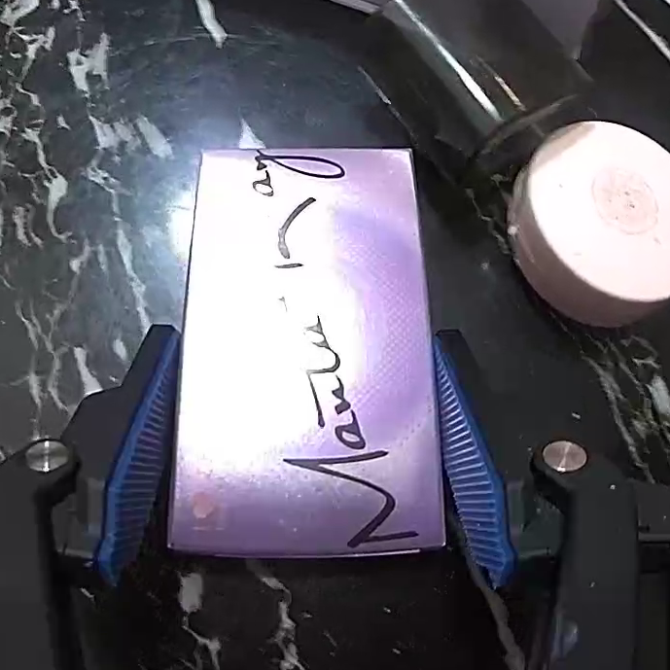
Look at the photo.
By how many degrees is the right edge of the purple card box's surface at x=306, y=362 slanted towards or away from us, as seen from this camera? 2 degrees away
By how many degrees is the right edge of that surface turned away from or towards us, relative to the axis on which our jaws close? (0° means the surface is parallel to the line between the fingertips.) 1 degree away
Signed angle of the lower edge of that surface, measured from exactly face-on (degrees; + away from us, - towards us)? -16
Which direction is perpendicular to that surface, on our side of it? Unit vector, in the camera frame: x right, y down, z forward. (0.08, -0.33, -0.94)
